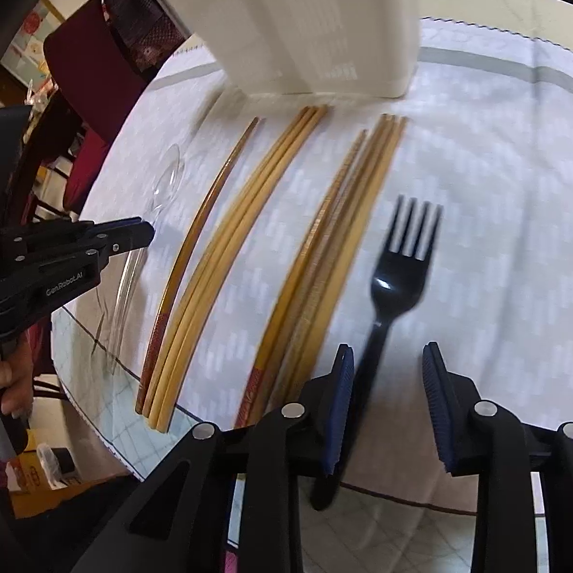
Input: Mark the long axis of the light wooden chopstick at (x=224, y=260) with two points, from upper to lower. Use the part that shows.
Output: (x=325, y=106) and (x=160, y=430)
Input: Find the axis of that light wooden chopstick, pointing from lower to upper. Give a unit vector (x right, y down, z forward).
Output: (0.47, -0.88, -0.05)
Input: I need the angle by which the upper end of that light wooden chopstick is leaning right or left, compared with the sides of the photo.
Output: 27 degrees right
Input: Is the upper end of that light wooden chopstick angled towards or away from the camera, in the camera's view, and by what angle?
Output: 6 degrees towards
